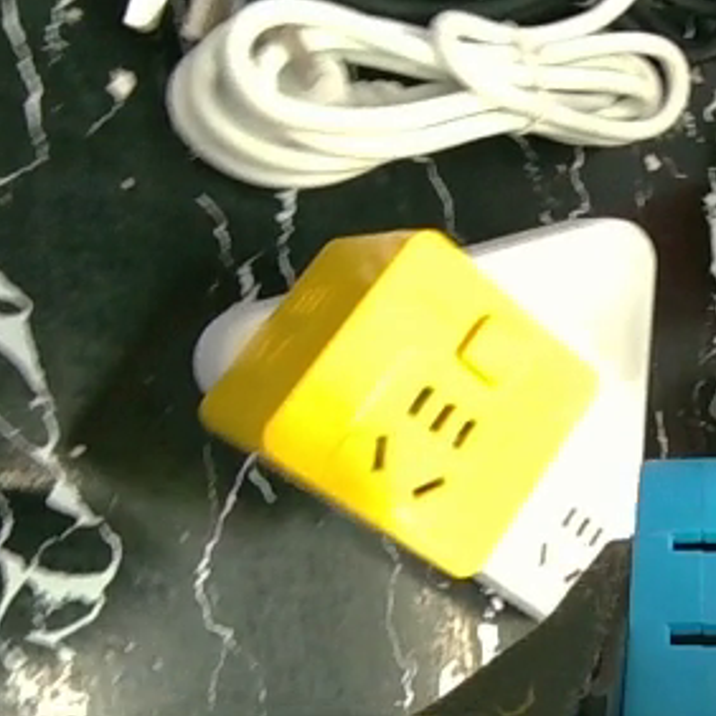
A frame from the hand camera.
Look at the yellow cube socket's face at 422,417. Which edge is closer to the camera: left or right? The left edge.
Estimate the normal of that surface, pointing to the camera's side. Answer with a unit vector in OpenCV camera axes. [0.33, 0.09, -0.94]
